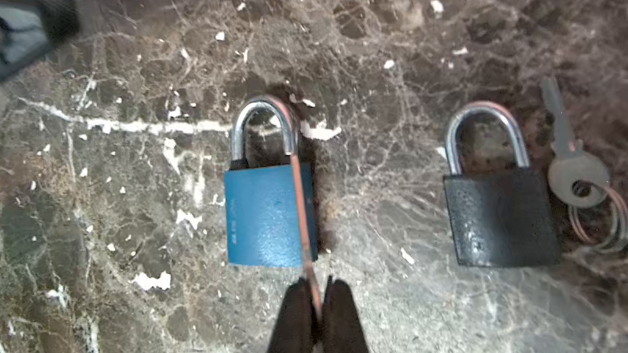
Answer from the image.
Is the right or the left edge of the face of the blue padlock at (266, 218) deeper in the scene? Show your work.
Normal (right, down, forward): x=-0.51, y=0.08, z=-0.86
Result: left

